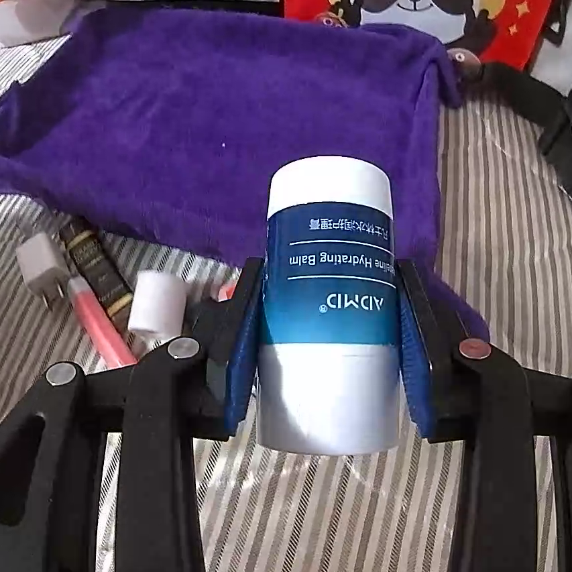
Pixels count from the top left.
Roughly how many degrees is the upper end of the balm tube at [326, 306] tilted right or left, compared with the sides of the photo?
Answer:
right by 1 deg
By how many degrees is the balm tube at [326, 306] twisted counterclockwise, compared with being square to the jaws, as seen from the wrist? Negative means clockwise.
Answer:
-1
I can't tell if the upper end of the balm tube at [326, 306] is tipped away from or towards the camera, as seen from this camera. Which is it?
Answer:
away
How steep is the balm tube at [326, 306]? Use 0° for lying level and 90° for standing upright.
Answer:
13 deg
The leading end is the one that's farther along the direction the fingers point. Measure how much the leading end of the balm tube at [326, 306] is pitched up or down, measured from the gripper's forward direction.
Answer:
up by 47 deg
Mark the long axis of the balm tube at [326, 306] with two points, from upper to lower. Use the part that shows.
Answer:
[328, 156] and [324, 454]
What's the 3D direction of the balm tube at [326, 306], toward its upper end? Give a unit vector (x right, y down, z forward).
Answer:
x=0.05, y=-0.98, z=0.20
